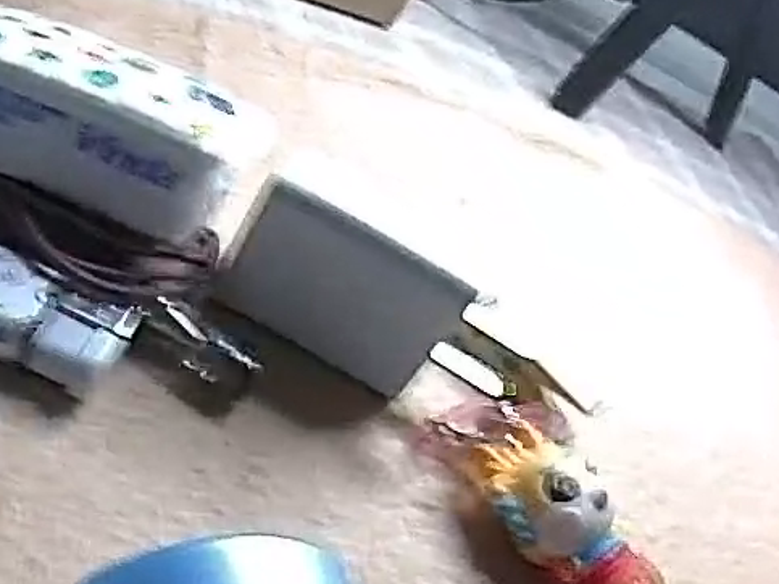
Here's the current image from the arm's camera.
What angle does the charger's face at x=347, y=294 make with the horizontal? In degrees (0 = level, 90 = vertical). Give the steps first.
Normal (right, down, forward): x=-0.18, y=0.43, z=-0.88
Up: x=0.48, y=-0.70, z=-0.53
Result: 85°
